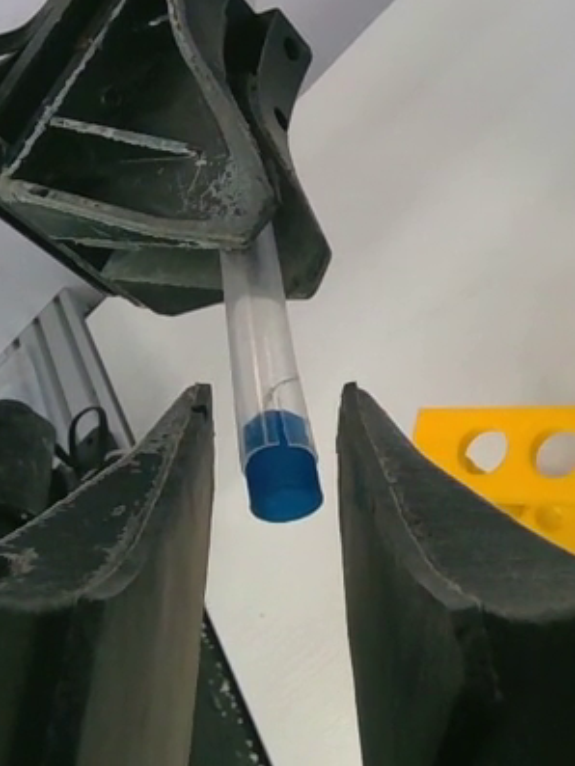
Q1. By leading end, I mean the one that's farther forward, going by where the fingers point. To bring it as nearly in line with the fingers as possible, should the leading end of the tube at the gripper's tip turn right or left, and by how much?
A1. Turn it right by 7°

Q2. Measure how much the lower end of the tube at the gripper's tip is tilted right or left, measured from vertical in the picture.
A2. Right by 9°

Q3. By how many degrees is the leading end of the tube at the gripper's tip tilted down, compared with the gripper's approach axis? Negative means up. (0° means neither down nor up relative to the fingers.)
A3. 7

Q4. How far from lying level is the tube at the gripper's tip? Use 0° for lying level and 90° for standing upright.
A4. 1°

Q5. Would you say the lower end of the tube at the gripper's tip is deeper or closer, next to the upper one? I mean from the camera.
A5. Closer

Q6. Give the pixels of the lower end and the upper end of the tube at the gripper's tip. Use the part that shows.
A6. (288, 521) and (244, 230)

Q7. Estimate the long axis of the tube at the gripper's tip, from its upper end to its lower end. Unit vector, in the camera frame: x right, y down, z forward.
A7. x=0.13, y=0.75, z=-0.65

